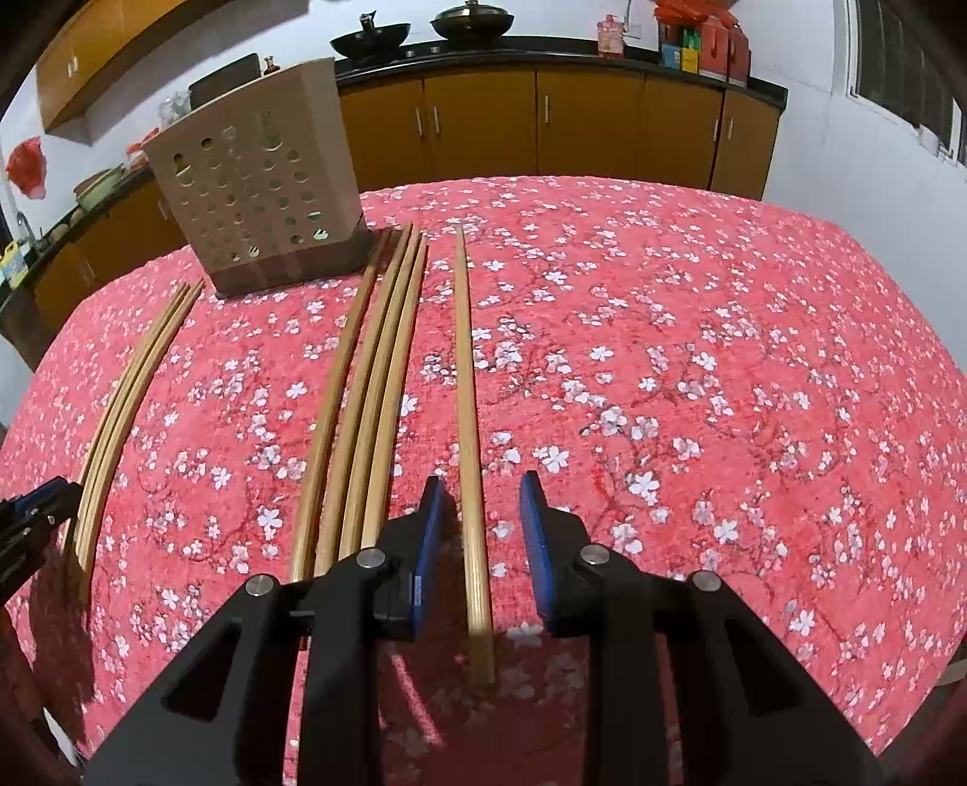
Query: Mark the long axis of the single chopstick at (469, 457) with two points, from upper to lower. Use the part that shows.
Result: (459, 224) and (484, 686)
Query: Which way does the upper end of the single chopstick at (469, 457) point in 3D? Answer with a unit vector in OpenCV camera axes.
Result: [-0.07, -0.78, 0.63]
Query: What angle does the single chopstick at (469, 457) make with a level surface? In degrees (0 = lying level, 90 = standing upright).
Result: 0°
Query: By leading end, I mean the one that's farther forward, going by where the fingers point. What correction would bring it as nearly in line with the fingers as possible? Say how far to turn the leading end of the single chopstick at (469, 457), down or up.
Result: Turn it 36° down
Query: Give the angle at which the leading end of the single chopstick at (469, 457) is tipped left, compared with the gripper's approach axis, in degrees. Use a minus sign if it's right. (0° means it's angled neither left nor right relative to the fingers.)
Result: 5
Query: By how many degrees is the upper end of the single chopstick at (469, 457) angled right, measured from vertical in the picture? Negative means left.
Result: -3
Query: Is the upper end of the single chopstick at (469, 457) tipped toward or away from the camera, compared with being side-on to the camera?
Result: Away from the camera
